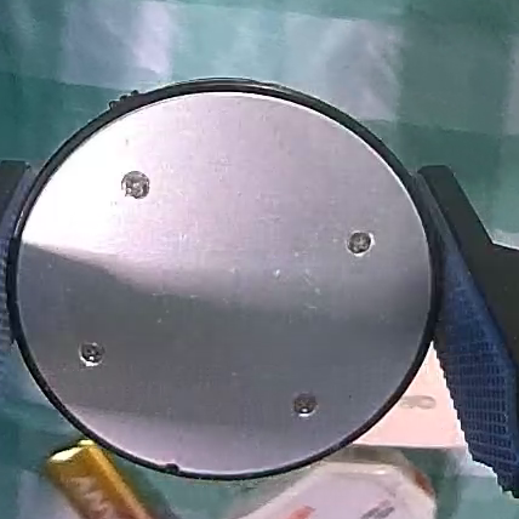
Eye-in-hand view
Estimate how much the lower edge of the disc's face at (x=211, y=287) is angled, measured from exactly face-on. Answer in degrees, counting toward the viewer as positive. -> -12
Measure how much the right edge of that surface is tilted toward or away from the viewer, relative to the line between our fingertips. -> 2° toward
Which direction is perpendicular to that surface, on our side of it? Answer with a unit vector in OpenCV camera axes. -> [0.03, 0.18, -0.98]
